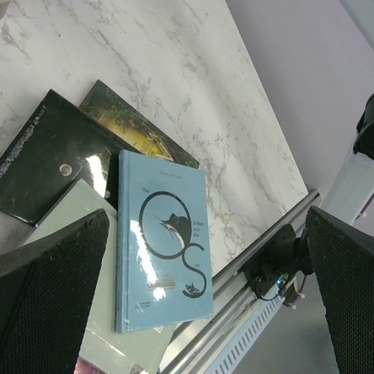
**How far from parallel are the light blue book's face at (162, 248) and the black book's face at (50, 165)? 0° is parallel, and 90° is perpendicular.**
9°

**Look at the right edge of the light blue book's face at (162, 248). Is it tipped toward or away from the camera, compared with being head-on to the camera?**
Away

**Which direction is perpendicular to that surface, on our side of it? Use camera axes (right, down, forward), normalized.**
(0.67, -0.23, -0.70)

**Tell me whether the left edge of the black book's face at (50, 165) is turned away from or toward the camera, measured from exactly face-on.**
Toward

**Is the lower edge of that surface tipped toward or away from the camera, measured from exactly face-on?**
Toward

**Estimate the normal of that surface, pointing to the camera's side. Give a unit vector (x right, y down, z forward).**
(0.60, -0.12, -0.79)

